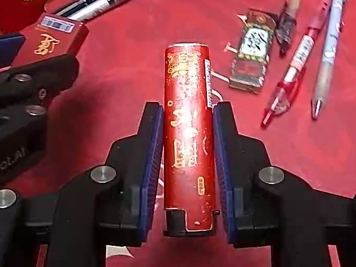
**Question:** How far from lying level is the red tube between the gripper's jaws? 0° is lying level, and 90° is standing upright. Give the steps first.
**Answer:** Ends: upper (187, 42); lower (189, 236)
Axis, lower to upper (right, down, forward): x=0.00, y=-0.96, z=0.28
Up: x=-0.09, y=-0.34, z=-0.94
Result: 3 degrees.

